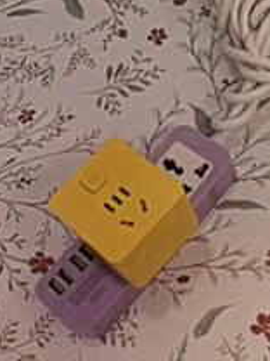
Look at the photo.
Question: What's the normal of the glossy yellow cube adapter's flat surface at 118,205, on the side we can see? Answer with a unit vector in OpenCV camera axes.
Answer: (-0.22, -0.40, -0.89)

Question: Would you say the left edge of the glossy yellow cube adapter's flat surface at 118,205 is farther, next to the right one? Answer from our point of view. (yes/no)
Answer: Yes.

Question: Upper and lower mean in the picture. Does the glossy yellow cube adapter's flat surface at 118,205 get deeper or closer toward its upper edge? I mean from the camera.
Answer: Deeper.

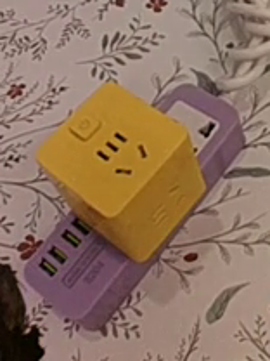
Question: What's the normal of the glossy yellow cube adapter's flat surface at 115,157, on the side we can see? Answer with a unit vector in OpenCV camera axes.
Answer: (-0.23, -0.46, -0.86)

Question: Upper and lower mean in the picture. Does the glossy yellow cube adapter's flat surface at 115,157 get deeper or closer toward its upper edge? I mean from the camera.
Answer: Deeper.

